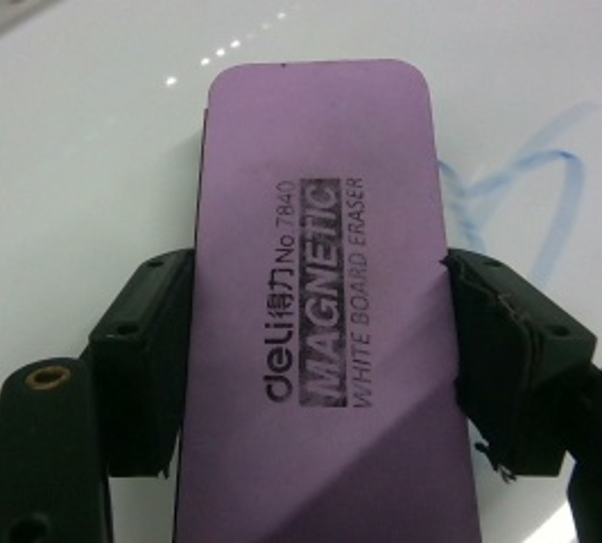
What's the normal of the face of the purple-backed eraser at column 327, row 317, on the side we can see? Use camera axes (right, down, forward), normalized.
(0.00, -0.32, -0.95)

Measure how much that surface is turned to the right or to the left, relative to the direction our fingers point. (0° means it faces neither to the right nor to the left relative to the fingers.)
Left by 4°

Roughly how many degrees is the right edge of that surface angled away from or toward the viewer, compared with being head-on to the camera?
Away by 3°

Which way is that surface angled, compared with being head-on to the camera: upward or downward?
Up

